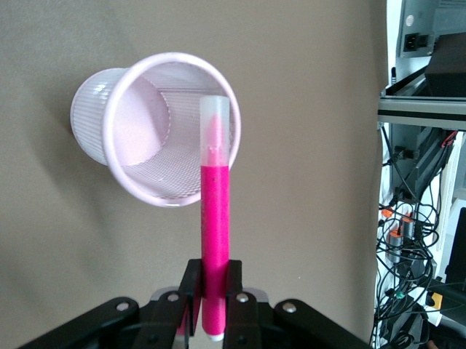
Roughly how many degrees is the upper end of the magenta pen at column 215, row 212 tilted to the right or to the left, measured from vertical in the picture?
0°
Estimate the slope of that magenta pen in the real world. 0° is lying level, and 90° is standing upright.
8°
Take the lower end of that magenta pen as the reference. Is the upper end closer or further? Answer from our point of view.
closer
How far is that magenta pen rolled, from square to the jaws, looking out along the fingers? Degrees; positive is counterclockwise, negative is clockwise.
-1
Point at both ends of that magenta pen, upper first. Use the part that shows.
column 214, row 96 and column 215, row 340
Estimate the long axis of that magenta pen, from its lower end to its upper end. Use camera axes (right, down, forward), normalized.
x=0.00, y=-1.00, z=-0.09
